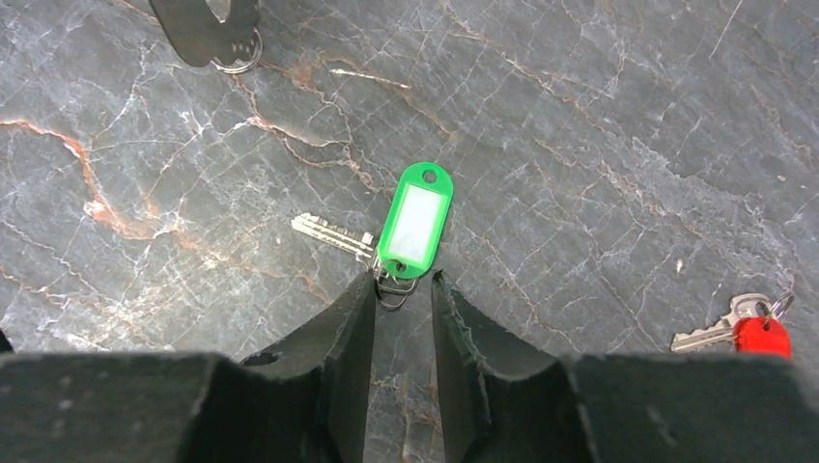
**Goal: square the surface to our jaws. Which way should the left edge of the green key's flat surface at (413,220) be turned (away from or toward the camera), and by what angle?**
turn it 8 deg away from the camera

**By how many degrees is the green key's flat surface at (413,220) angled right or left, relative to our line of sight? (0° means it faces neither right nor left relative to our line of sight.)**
9 deg right

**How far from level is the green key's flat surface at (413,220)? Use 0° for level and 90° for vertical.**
2 deg

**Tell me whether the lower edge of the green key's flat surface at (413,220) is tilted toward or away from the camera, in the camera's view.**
toward

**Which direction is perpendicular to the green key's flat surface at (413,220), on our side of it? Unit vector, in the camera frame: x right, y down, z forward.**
(0.14, -0.25, -0.96)

